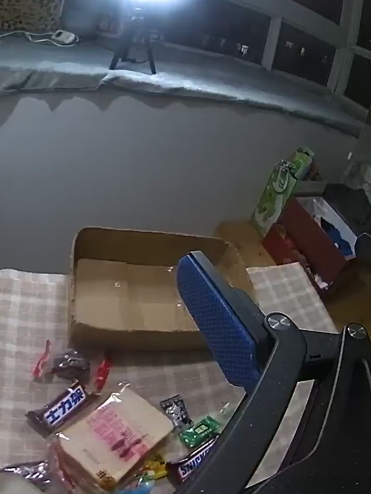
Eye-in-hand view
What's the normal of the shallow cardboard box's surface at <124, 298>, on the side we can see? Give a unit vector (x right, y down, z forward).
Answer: [0.36, -0.70, -0.61]
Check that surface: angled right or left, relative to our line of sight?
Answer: Right
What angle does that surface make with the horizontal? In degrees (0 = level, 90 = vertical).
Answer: 2°
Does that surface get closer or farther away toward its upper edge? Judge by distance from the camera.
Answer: Farther away
